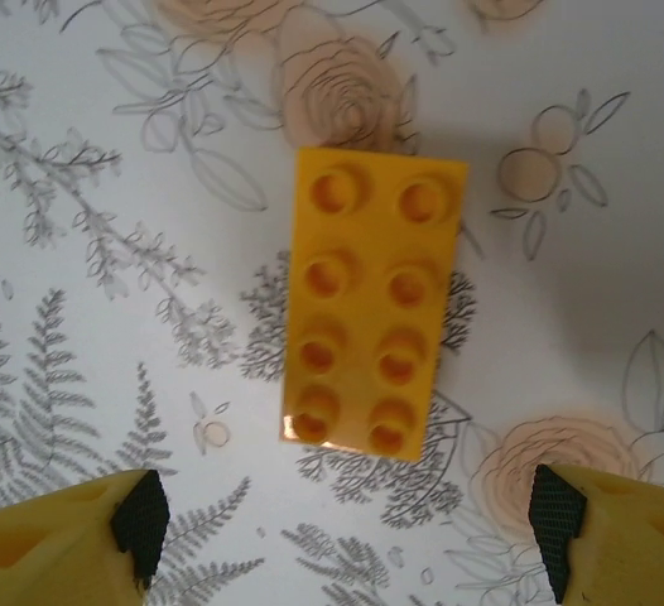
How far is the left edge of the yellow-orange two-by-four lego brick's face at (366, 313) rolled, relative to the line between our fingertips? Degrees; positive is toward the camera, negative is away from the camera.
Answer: -8
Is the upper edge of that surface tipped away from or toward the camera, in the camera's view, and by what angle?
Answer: toward the camera by 18°
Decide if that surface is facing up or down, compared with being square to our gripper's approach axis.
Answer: up
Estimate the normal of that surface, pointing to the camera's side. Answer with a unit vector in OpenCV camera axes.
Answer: x=-0.15, y=0.28, z=-0.95
